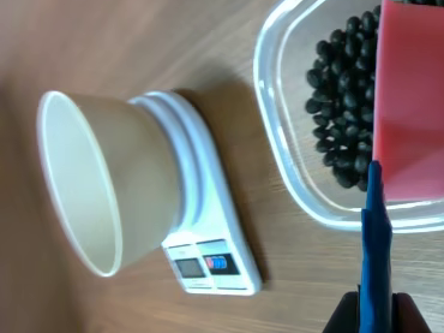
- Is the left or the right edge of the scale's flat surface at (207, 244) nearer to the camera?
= Right.
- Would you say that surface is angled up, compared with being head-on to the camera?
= No.
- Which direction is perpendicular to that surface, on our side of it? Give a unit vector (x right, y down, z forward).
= (-0.81, 0.29, -0.51)
